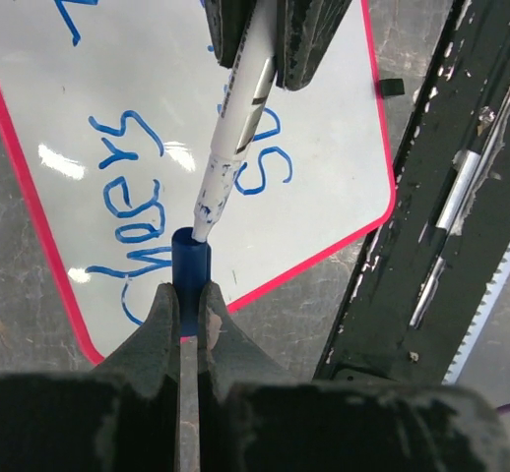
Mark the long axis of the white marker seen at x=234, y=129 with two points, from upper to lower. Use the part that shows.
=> x=275, y=0 and x=198, y=241
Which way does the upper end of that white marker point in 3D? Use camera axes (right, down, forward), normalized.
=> (0.31, -0.76, -0.57)
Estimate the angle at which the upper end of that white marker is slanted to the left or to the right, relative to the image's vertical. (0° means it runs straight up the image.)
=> 18 degrees right.
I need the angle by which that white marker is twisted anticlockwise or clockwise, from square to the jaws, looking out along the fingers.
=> 14 degrees clockwise.
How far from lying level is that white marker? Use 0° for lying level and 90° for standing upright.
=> 21 degrees.
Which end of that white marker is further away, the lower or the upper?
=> Lower.
